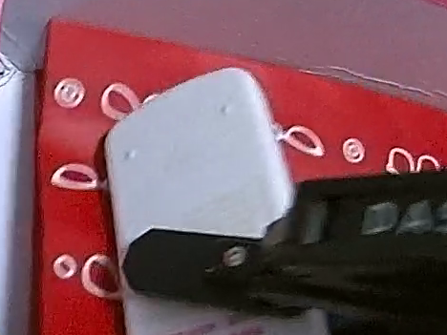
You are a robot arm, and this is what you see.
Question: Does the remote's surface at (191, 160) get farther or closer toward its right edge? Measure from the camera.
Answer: closer

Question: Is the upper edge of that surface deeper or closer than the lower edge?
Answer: deeper

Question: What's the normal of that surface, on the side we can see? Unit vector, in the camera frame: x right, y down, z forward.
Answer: (-0.40, -0.40, -0.83)

